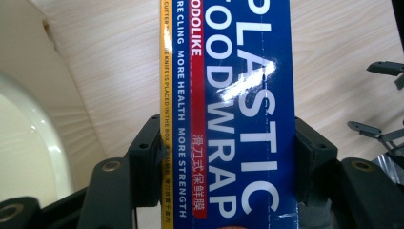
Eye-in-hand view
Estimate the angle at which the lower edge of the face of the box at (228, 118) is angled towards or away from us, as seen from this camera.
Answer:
Towards us by 3°.
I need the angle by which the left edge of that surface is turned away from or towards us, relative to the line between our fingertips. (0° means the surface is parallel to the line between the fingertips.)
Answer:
Towards us by 4°.
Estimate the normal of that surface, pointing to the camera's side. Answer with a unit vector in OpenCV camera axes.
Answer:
x=0.06, y=-0.08, z=-1.00
